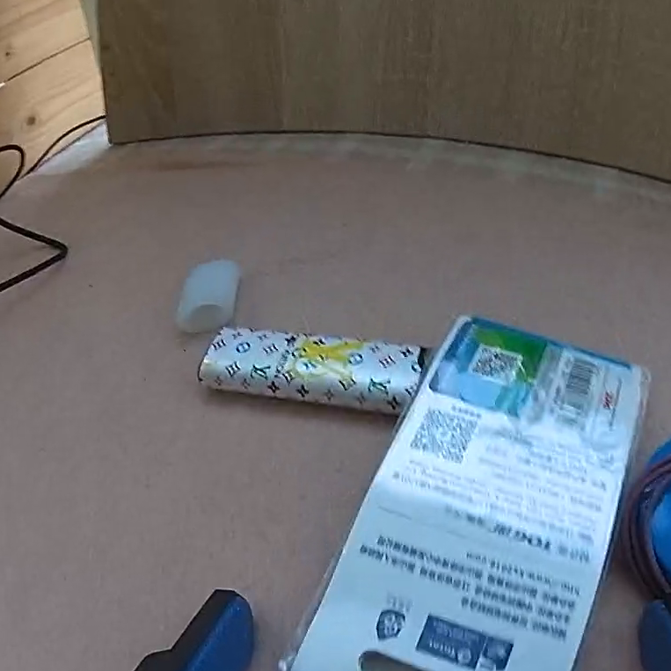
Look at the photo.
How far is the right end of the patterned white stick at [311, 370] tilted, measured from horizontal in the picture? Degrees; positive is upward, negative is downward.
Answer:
-7
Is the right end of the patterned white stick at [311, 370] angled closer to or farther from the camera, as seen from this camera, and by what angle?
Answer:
21 degrees closer
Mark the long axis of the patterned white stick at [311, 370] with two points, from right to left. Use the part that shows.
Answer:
[423, 384] and [199, 358]
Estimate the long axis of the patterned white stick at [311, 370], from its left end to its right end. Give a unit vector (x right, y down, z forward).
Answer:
[0.94, 0.10, -0.32]
